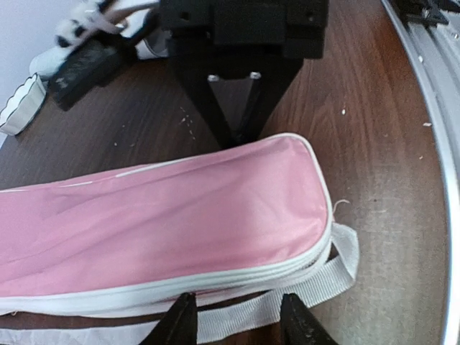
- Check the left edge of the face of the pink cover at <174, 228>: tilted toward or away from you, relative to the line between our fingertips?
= Away.
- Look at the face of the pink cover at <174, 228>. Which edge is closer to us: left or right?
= Right.
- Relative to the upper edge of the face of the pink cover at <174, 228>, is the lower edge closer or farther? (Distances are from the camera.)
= Closer.
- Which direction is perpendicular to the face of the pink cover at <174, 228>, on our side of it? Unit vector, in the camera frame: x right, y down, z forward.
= x=-0.27, y=-0.50, z=-0.83
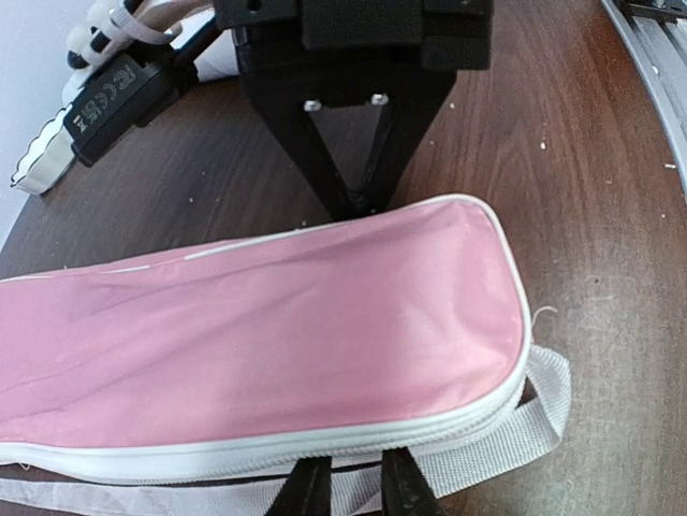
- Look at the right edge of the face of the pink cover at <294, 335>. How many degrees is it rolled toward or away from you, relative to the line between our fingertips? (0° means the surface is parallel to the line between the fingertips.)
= 21° toward.
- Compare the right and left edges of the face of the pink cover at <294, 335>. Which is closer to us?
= Right.
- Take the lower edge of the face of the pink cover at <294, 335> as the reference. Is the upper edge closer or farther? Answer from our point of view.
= Farther.
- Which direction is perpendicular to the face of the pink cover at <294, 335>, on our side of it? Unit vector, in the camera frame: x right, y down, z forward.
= x=-0.38, y=-0.63, z=-0.68
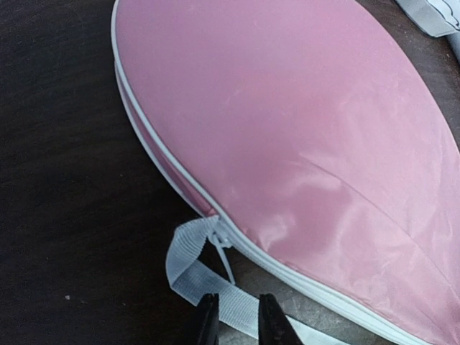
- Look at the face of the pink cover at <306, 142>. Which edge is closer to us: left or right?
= Left.
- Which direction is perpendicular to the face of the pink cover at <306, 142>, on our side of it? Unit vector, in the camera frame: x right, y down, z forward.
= x=0.24, y=-0.17, z=-0.95
